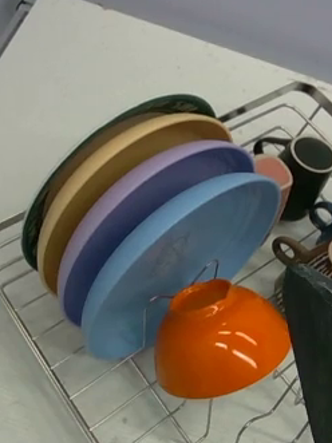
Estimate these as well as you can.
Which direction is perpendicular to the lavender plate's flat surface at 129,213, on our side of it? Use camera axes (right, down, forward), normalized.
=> [0.62, 0.65, -0.45]
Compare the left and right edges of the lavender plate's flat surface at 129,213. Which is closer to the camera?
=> the left edge
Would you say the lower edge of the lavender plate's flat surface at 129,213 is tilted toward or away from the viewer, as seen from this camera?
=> away from the viewer
